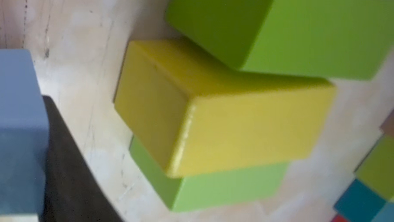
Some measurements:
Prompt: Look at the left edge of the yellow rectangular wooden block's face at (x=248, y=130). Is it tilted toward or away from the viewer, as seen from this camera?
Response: toward

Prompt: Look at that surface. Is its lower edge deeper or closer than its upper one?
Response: deeper

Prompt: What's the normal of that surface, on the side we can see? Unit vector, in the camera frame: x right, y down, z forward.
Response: (0.63, 0.60, -0.50)

